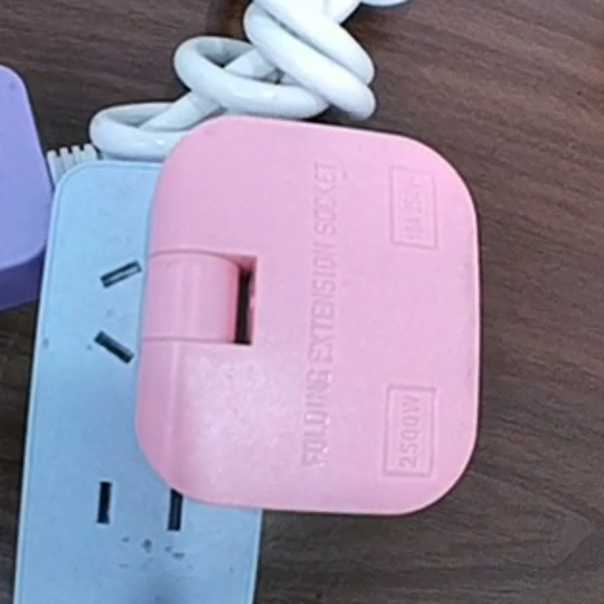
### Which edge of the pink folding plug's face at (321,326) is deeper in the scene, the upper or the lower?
The upper edge

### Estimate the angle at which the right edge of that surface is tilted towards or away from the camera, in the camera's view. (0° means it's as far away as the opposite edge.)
Away from the camera by 13 degrees

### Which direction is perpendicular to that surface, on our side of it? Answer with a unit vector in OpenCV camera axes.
(0.19, -0.19, -0.96)

